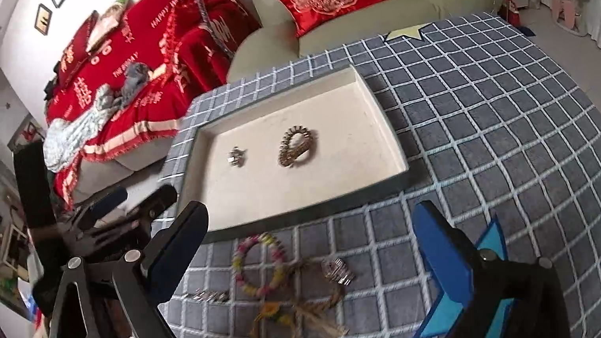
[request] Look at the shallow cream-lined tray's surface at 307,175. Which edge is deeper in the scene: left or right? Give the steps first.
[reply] Normal (right, down, forward): [-0.37, -0.55, -0.75]
Result: The left edge
